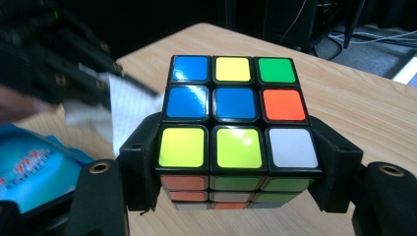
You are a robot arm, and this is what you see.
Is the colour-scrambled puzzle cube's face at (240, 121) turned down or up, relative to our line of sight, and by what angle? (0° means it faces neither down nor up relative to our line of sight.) 32 degrees up.
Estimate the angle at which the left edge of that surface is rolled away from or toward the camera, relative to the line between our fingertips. 0 degrees.
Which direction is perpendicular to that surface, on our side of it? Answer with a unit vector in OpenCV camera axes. x=0.00, y=-0.54, z=-0.84
